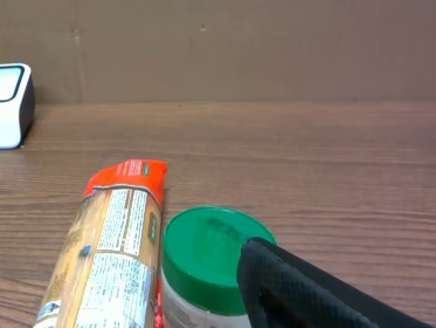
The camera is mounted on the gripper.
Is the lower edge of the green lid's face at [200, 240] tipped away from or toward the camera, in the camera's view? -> Toward.
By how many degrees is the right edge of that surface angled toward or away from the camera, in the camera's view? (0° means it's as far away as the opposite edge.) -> Away by 4 degrees.
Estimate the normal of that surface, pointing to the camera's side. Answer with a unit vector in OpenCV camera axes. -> [0.05, -0.83, -0.56]
